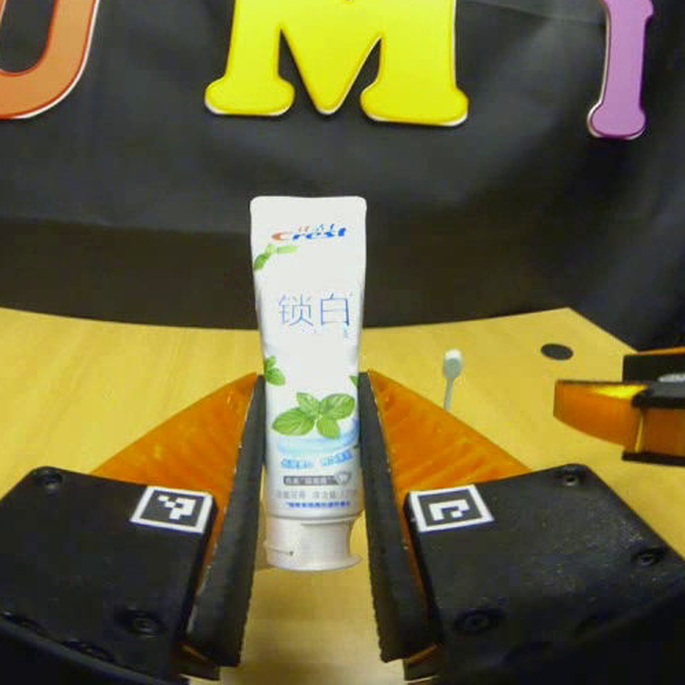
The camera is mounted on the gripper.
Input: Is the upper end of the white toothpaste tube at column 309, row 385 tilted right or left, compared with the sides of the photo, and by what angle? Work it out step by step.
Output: Ends: upper column 307, row 196; lower column 314, row 570
Result: 1° left
